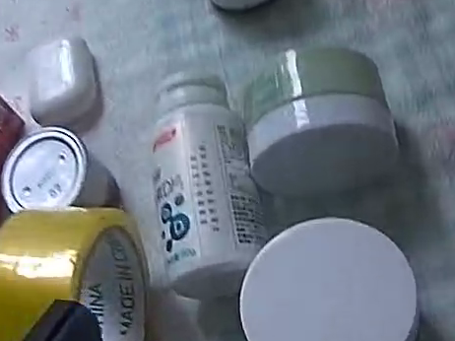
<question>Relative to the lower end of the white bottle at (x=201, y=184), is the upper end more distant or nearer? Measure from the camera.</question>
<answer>more distant</answer>
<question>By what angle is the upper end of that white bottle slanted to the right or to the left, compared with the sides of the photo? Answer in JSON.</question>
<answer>{"direction": "left", "degrees": 6}</answer>
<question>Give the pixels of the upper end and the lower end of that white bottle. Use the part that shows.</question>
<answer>(x=192, y=71) and (x=214, y=297)</answer>
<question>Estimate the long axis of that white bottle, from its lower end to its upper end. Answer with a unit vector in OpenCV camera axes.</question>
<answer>[-0.10, -0.88, 0.46]</answer>
